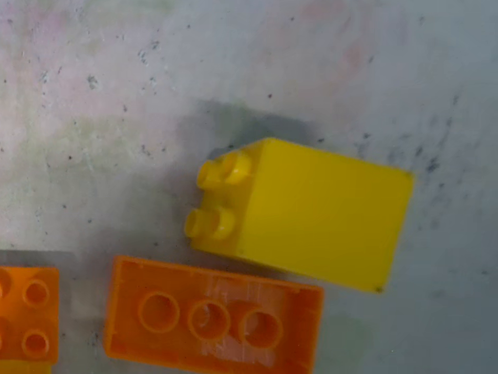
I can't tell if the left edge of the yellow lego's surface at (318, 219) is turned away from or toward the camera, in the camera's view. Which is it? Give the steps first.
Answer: Normal (right, down, forward): [0.49, -0.04, -0.87]
Result: Toward
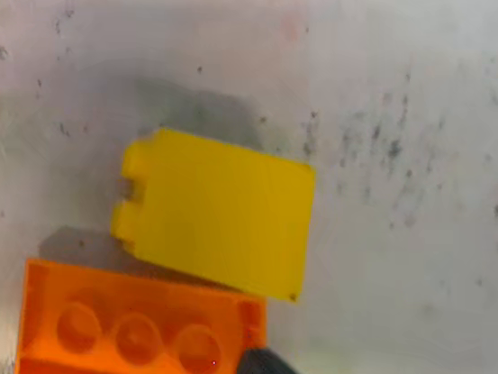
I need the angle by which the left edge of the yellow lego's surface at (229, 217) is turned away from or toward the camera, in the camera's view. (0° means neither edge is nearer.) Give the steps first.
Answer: Normal (right, down, forward): [0.30, -0.01, -0.95]
Result: Toward by 16 degrees
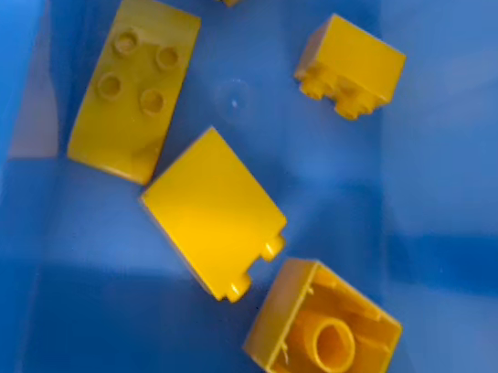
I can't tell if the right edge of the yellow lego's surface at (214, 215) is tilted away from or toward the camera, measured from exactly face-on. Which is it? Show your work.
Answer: Normal (right, down, forward): [0.26, -0.10, -0.96]
Result: Away
